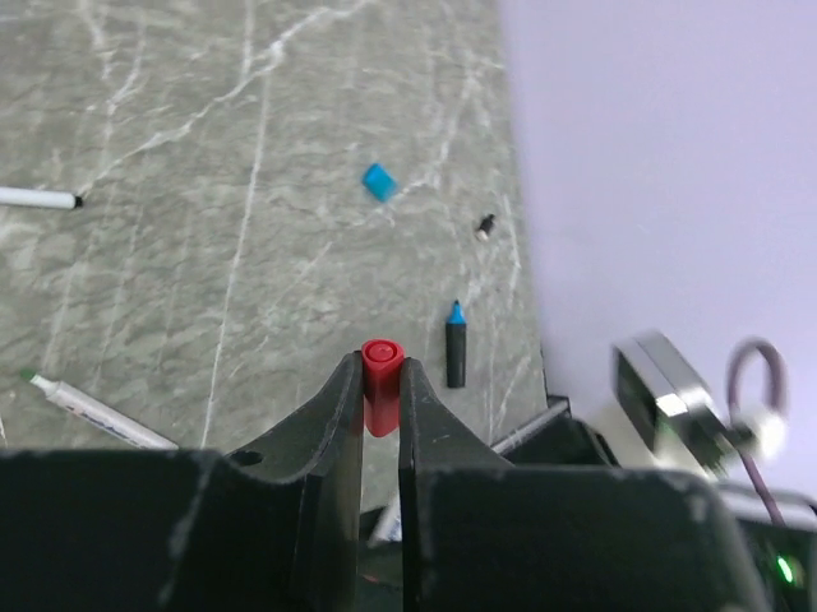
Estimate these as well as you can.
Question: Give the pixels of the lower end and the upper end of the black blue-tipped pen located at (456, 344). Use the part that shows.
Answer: (456, 388) and (455, 301)

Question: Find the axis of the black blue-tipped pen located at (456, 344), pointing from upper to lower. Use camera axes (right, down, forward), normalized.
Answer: (0.00, 1.00, -0.03)

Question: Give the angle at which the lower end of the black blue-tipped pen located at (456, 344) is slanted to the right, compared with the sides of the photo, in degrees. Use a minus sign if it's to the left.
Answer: 0

